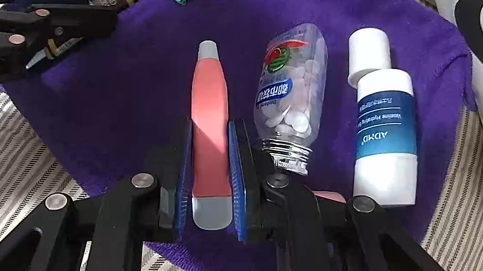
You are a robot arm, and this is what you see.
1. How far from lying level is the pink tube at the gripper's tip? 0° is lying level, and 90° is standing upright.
1°
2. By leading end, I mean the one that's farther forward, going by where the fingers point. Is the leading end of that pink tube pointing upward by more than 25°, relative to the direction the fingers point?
Yes
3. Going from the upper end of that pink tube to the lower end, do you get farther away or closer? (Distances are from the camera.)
Closer
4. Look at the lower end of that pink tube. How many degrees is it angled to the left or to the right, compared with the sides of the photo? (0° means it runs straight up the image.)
2° to the right
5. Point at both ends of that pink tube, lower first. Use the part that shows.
213,230 and 206,40
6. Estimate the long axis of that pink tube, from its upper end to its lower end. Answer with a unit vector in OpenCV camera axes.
[0.07, 0.96, -0.25]
